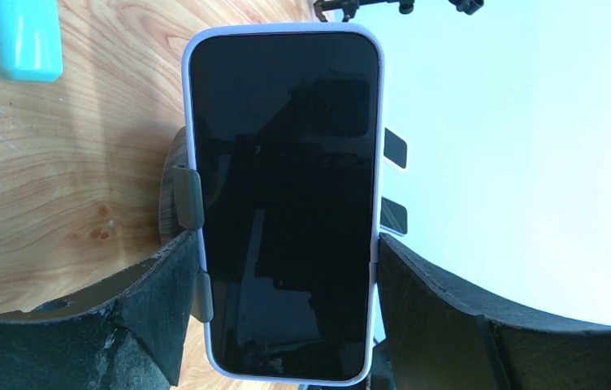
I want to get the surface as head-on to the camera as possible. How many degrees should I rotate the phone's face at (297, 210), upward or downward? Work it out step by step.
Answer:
Normal (right, down, forward): (-0.08, 0.23, -0.97)
Result: turn it up by 16°
